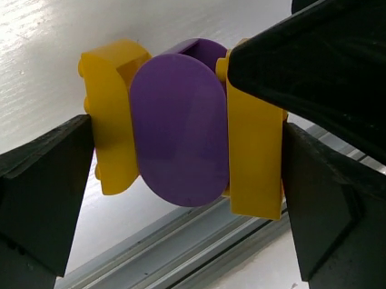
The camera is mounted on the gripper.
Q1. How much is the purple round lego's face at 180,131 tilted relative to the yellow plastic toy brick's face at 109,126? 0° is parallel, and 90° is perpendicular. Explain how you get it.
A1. Normal (right, down, forward): x=-0.28, y=0.45, z=-0.85
Other normal: x=-0.28, y=0.44, z=-0.85
Result: 1 deg

